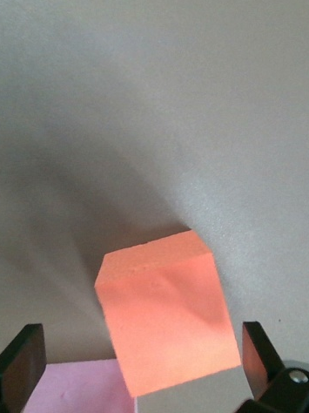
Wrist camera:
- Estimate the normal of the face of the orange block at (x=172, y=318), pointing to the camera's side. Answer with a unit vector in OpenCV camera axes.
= x=0.02, y=0.09, z=-1.00
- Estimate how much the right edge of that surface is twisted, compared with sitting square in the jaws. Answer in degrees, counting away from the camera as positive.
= 3
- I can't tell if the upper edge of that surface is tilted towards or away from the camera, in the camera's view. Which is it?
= towards
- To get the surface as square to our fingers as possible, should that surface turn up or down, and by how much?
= turn it down by 2 deg
